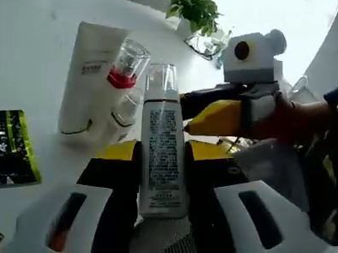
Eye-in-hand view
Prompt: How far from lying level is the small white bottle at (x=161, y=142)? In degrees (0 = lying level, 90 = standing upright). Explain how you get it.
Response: Ends: upper (x=159, y=64); lower (x=164, y=218)
Axis, lower to upper (right, down, forward): (-0.05, -0.84, 0.55)
Up: (0.50, -0.63, -0.60)
Result: 10°

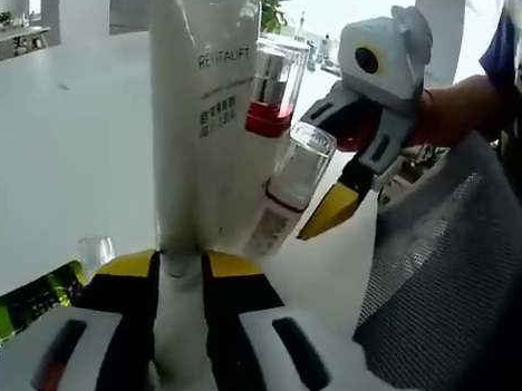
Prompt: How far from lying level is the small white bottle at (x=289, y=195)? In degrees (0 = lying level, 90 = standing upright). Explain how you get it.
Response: Ends: lower (x=253, y=258); upper (x=318, y=128)
Axis, upper to lower (right, down, forward): (-0.32, 0.74, 0.59)
Up: (0.29, -0.69, -0.67)
Result: 85°

